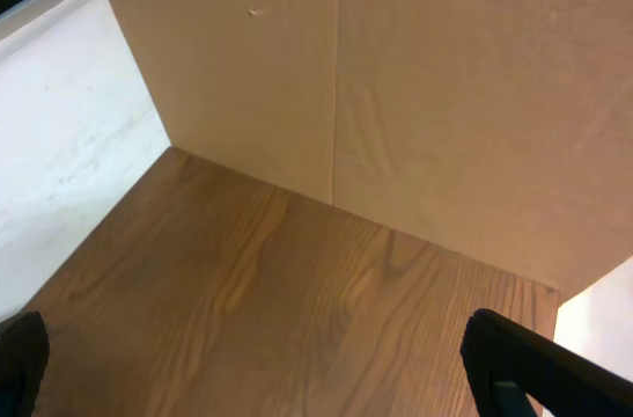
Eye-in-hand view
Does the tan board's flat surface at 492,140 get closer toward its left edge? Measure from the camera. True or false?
false

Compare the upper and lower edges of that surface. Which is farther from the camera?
the lower edge

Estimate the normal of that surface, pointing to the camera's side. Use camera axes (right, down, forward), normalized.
(-0.43, 0.75, -0.51)

